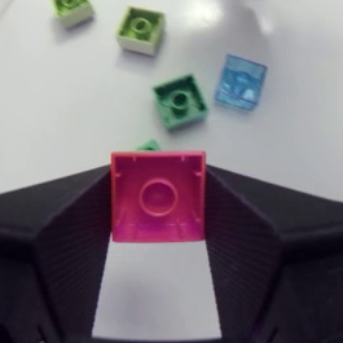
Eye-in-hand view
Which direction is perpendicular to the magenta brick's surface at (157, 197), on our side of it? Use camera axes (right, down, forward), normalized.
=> (0.04, 0.11, -0.99)
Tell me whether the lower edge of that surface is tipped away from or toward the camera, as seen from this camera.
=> Away from the camera
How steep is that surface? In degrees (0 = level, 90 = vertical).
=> 11 degrees
